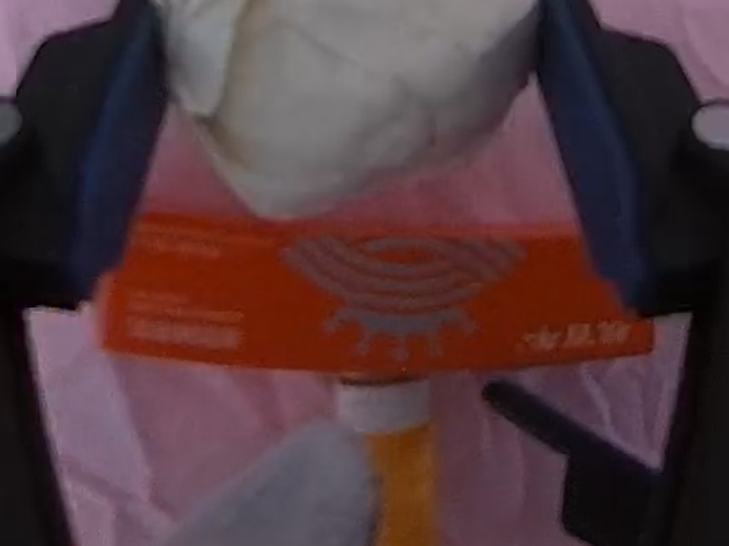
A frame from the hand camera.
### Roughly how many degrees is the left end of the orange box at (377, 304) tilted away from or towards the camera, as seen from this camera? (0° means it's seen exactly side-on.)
8 deg towards the camera

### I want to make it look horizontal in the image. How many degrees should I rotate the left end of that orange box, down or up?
turn it 2 deg down

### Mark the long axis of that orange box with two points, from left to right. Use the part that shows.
(102, 275) and (653, 294)

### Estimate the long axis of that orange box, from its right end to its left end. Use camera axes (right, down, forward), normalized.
x=-0.99, y=-0.05, z=-0.11

